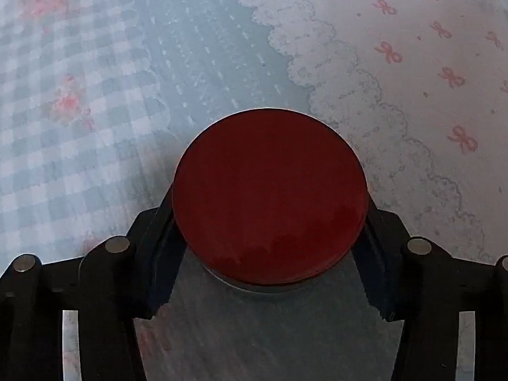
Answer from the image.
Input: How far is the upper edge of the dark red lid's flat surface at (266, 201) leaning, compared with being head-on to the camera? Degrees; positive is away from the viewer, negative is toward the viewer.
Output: 17
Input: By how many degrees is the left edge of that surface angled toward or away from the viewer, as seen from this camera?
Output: 0°
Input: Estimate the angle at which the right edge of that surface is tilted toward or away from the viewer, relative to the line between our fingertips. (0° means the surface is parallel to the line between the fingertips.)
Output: 0°
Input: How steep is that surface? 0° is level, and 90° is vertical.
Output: 2°
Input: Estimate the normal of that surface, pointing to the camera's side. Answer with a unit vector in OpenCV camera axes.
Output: (-0.03, -0.33, -0.94)
